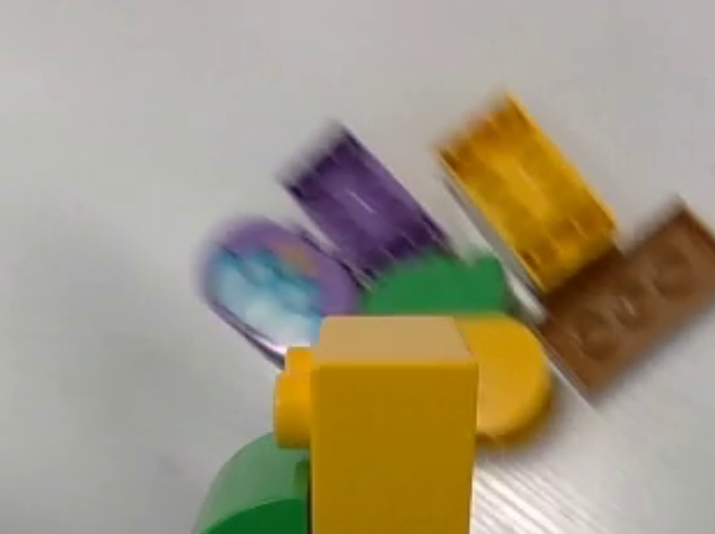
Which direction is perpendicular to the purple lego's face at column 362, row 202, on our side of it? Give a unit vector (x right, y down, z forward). x=-0.28, y=-0.42, z=-0.87
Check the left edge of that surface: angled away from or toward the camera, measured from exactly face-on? Away from the camera
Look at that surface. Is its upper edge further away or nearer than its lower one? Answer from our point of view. Further away
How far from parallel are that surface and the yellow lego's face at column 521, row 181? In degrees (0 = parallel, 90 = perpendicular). 3°
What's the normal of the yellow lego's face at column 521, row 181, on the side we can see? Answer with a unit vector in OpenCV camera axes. x=-0.27, y=-0.38, z=-0.89
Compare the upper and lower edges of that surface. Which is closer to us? The lower edge
